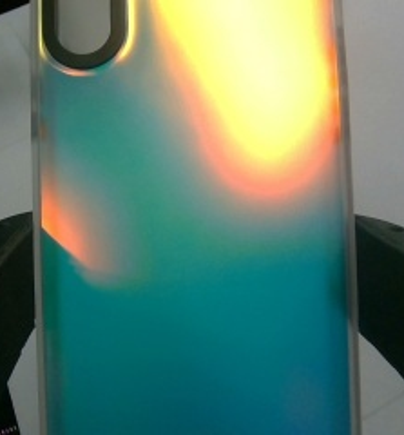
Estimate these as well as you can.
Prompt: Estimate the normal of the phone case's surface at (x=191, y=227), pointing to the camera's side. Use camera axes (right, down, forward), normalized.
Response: [0.16, 0.01, -0.99]

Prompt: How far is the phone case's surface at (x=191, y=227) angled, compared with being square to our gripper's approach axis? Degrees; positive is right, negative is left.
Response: 2

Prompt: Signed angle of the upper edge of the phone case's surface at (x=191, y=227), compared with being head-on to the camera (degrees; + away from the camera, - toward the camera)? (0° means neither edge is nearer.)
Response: -2

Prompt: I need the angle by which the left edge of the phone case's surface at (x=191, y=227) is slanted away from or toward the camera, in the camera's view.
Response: toward the camera by 8 degrees

